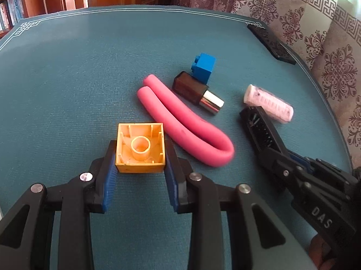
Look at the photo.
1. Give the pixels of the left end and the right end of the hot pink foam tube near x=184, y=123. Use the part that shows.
x=140, y=83 and x=227, y=164
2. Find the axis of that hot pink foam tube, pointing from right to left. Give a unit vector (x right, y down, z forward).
x=-0.71, y=-0.68, z=0.17
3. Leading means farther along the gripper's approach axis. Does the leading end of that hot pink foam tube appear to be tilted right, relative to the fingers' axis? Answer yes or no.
No.
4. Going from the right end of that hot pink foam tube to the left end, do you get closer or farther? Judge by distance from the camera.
Farther.
